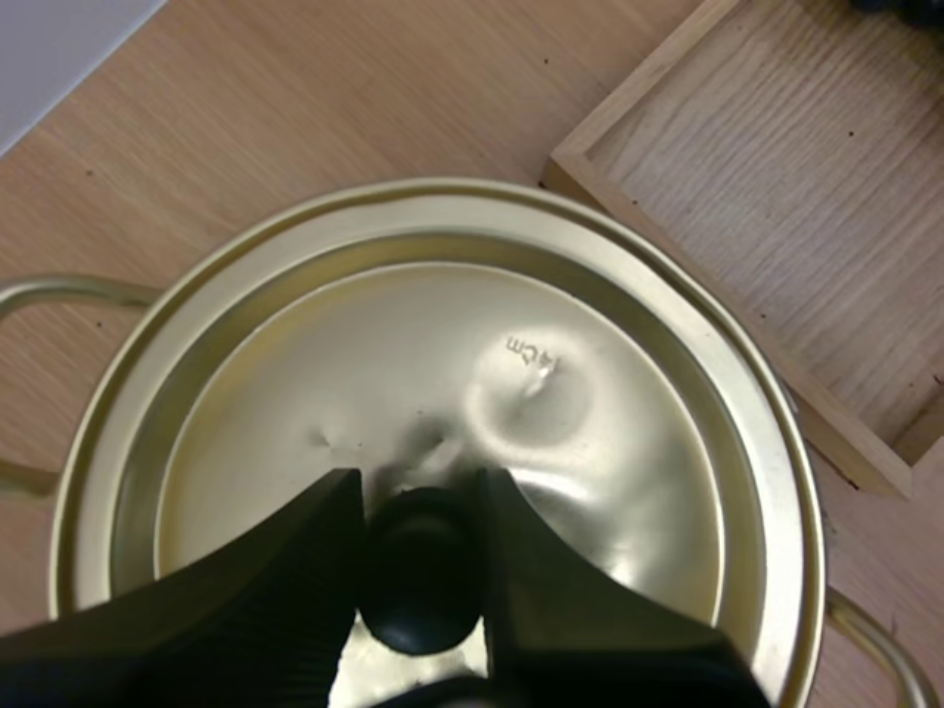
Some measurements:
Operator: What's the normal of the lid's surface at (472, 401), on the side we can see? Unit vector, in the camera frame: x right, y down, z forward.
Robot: [-0.02, -0.06, -1.00]
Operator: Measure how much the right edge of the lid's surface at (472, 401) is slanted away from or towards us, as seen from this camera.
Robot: 1° towards us.
